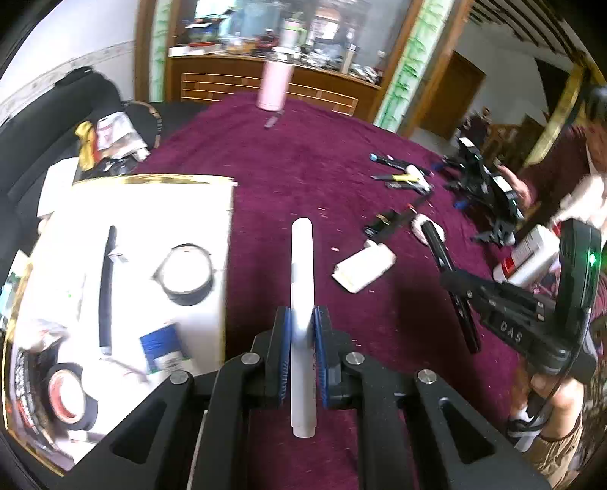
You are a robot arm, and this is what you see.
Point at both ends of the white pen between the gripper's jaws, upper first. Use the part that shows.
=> (303,217) and (301,438)
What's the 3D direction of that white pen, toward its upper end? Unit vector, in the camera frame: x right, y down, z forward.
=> x=0.01, y=-0.88, z=0.48
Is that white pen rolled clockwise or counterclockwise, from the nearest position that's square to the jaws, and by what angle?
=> 1° clockwise.
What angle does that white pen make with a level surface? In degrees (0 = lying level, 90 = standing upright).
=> 11°.
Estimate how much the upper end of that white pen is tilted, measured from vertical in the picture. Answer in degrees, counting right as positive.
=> 0
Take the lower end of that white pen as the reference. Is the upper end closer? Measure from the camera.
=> No.
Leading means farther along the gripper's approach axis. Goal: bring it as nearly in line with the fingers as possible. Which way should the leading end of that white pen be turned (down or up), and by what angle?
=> Turn it 48° down.
